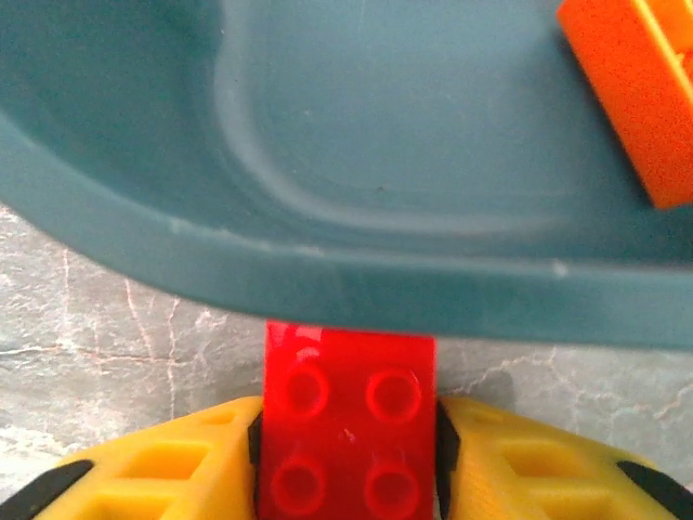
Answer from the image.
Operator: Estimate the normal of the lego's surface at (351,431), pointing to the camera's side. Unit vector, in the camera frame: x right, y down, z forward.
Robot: (0.01, -0.06, -1.00)
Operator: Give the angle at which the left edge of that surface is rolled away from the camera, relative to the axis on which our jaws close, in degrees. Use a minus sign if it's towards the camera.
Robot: -1
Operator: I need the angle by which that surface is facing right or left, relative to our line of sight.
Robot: right by 1°
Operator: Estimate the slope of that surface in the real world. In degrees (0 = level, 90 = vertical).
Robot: 5°
